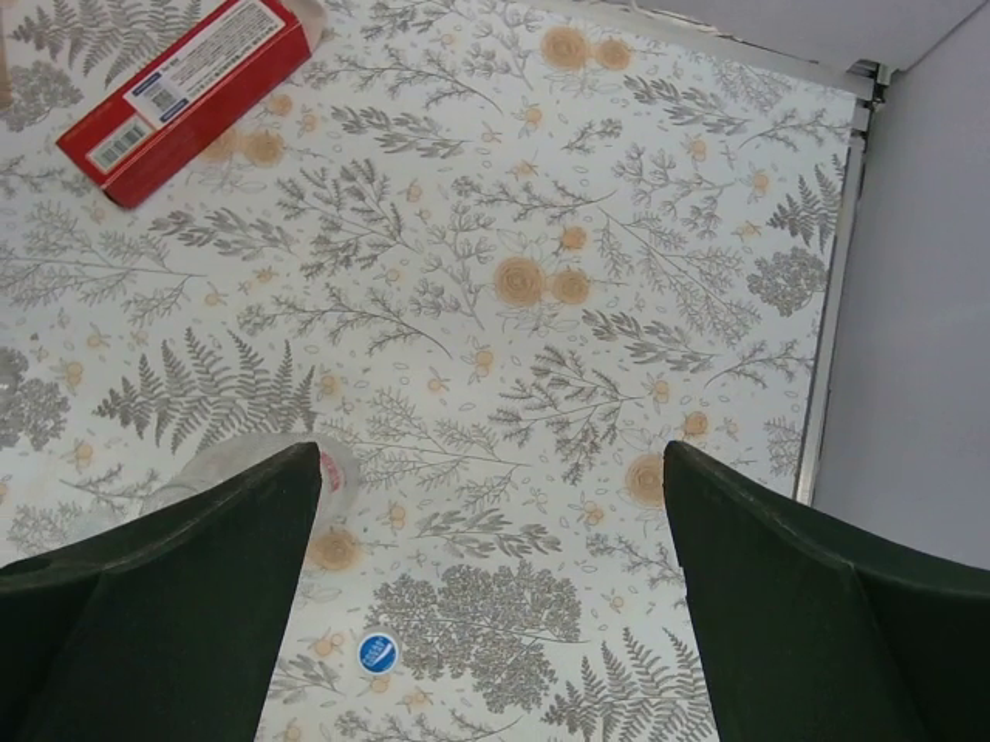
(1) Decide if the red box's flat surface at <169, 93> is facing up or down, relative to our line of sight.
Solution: up
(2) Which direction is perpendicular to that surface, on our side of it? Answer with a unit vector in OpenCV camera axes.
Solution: (0.10, -0.13, -0.99)
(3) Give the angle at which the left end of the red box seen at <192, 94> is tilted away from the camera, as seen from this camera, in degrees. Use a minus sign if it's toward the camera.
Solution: -6
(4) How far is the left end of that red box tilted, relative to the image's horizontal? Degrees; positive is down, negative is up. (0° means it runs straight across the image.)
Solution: 40
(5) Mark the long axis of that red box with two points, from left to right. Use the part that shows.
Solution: <90, 179> and <292, 11>
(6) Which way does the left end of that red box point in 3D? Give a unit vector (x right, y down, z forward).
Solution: (-0.69, 0.70, -0.16)
